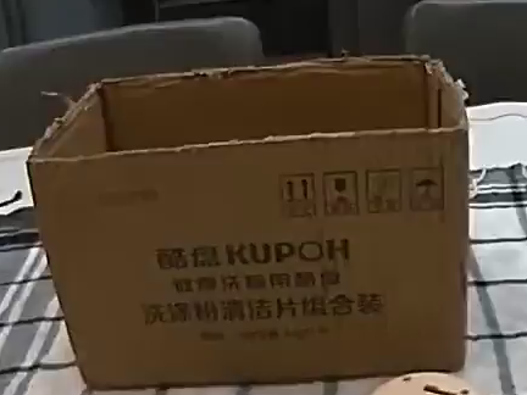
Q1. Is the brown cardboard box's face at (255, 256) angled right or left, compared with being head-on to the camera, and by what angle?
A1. Left by 7 degrees

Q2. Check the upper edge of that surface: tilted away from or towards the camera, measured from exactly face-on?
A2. Towards the camera

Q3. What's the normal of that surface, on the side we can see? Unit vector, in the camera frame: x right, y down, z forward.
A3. x=-0.10, y=0.45, z=-0.89

